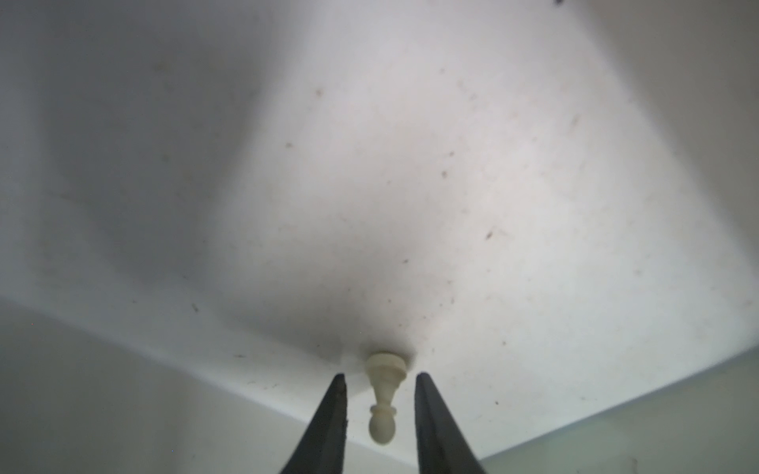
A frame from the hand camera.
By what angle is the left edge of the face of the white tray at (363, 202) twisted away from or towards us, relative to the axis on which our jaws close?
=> away from us by 4 degrees
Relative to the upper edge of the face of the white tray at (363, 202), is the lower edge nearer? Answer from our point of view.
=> nope
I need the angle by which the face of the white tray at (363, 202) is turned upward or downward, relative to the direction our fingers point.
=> downward by 7 degrees
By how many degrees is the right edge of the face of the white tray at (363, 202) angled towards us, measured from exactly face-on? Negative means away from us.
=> 7
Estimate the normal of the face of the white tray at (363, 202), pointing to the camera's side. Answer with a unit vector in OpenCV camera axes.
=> [-0.05, 0.55, -0.83]
